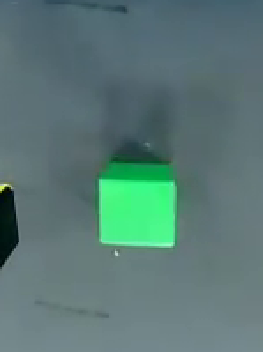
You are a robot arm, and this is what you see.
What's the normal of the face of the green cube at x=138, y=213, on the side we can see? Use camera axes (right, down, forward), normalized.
[-0.09, 0.26, -0.96]
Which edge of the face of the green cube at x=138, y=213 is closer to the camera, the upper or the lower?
upper
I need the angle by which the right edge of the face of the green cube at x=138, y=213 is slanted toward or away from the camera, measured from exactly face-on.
5 degrees toward
